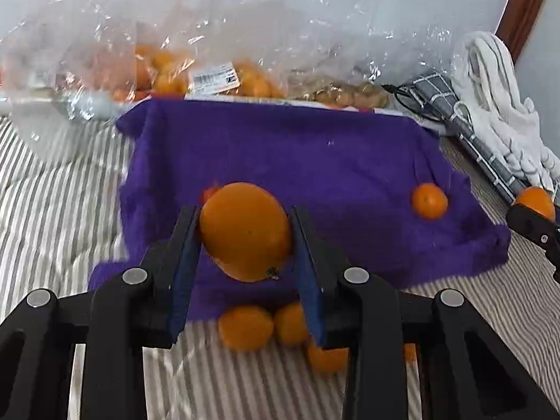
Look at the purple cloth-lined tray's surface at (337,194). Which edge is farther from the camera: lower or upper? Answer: upper
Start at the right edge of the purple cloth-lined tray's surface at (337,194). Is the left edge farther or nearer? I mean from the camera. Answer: nearer
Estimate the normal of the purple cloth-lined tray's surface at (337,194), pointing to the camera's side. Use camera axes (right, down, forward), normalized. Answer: (0.25, -0.61, -0.76)
